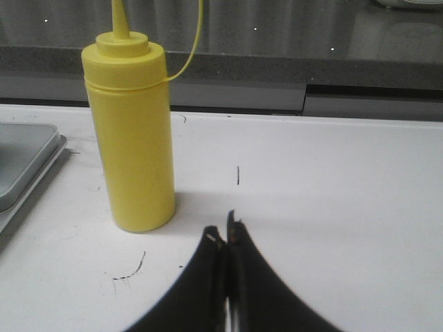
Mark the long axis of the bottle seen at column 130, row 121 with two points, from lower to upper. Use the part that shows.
column 145, row 231 and column 112, row 0

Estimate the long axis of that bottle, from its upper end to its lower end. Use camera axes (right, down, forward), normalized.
[-0.01, 0.85, 0.53]

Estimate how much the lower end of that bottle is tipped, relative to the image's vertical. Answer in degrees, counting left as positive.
-8

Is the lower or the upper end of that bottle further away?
The lower end.

